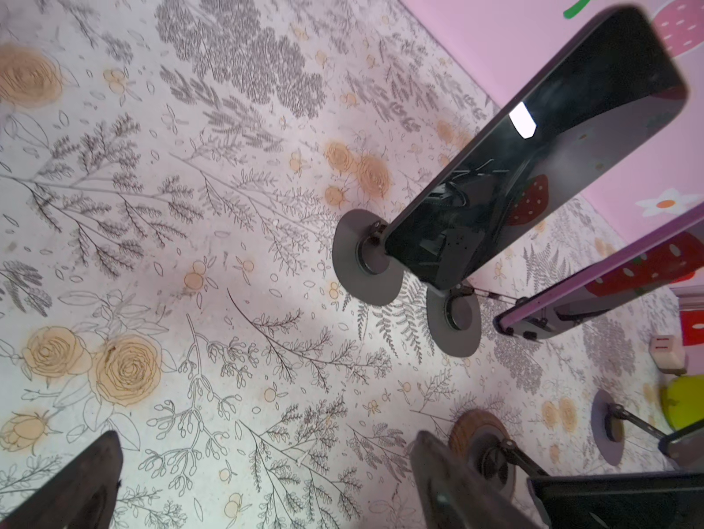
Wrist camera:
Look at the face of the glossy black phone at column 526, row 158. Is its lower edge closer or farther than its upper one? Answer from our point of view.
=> farther
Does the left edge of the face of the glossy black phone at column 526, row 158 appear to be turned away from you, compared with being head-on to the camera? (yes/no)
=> no
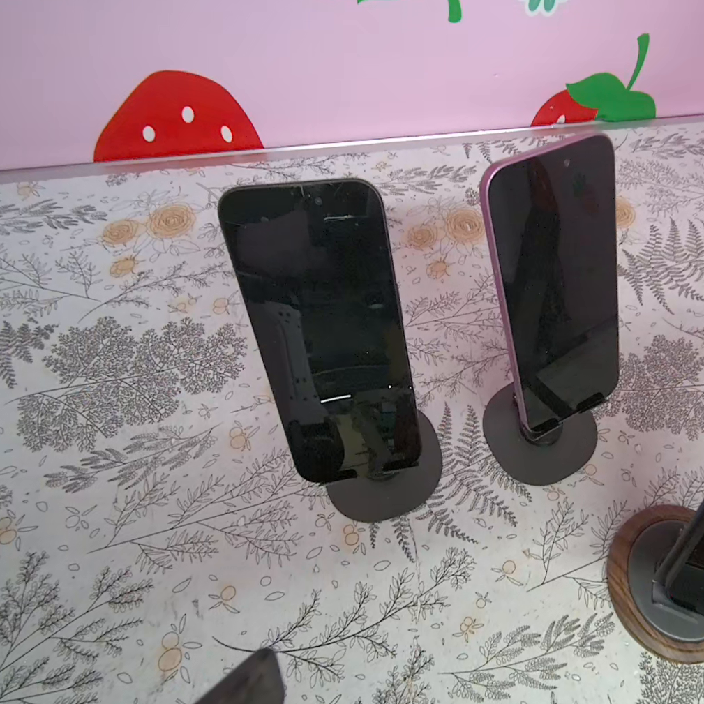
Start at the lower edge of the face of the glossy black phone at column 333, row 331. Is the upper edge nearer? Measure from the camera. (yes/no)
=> yes
